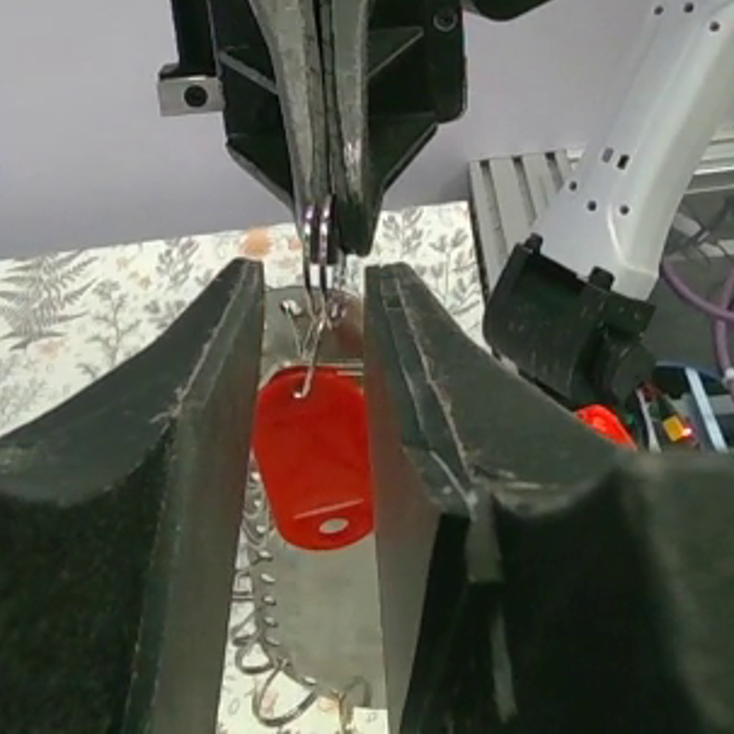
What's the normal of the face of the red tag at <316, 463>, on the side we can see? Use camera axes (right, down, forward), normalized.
x=-0.07, y=0.34, z=-0.94

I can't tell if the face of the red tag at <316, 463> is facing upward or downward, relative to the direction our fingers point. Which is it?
up

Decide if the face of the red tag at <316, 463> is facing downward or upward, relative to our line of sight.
down

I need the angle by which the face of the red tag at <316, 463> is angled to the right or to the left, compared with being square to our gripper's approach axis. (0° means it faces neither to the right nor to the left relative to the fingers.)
9 degrees left

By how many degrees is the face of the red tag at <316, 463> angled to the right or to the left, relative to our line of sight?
8 degrees left

